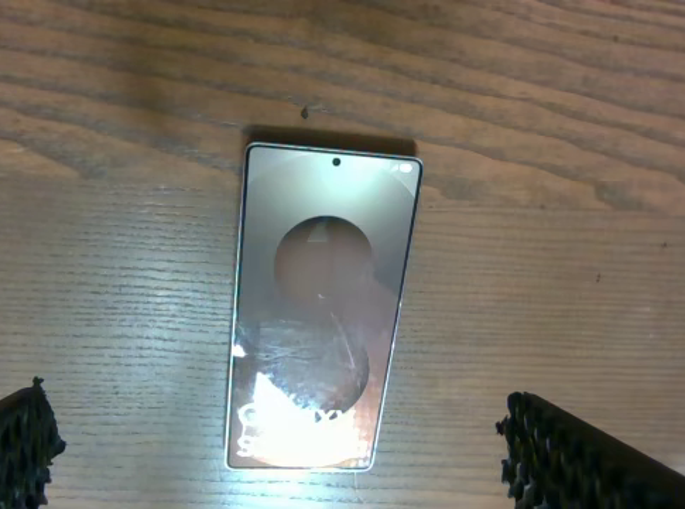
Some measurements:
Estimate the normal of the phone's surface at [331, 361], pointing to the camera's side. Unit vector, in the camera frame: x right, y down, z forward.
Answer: x=0.22, y=0.29, z=-0.93
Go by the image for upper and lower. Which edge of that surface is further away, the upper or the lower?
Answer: the lower edge
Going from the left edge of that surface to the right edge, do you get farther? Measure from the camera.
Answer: yes
